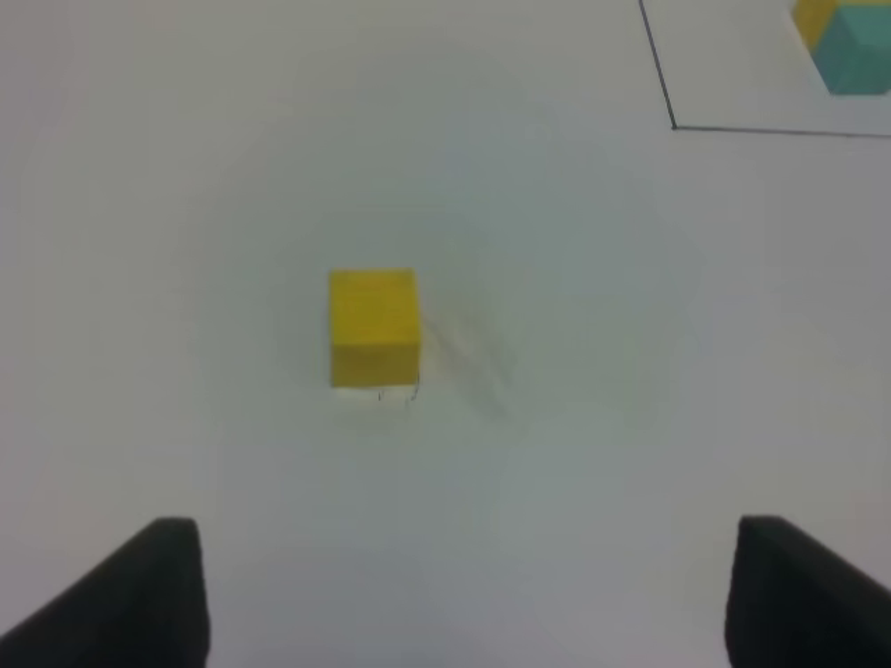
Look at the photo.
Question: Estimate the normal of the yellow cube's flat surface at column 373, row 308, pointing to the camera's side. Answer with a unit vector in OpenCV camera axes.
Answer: x=0.10, y=-0.52, z=-0.85

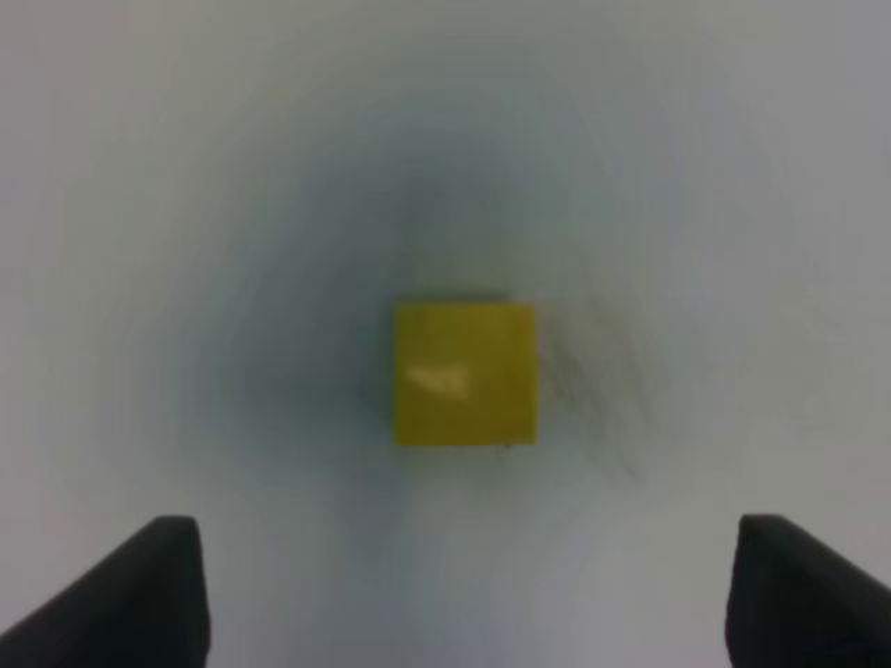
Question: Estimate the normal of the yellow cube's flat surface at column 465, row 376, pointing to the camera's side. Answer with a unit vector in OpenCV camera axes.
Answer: x=0.06, y=-0.03, z=-1.00

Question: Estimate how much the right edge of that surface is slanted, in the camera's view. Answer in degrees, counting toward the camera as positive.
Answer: -5

